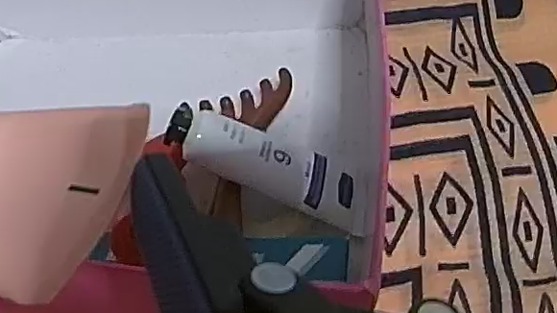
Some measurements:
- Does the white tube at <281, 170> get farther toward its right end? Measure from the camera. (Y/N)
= Y
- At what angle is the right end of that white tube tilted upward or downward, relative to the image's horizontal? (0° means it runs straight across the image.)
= downward by 25°
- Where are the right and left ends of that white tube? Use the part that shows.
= <373, 212> and <187, 126>
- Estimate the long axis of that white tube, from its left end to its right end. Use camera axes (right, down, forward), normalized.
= (0.87, 0.41, 0.28)
